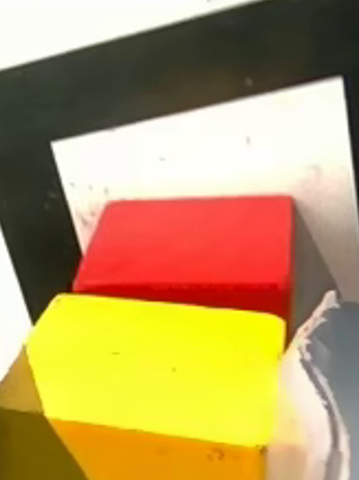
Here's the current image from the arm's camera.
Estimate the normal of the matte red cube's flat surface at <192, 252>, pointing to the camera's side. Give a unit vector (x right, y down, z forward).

x=-0.07, y=-0.92, z=-0.37

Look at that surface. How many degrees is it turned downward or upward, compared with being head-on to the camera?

67° up.

